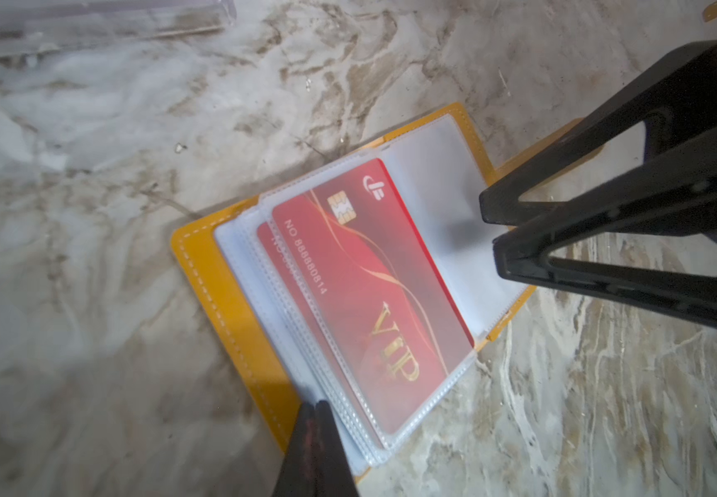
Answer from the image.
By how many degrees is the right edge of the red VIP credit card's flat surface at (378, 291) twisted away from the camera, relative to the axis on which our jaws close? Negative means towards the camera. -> 20
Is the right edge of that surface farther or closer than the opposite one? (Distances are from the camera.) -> farther
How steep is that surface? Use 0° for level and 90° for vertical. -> 1°
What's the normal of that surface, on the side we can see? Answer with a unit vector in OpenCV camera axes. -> x=0.49, y=-0.19, z=-0.85
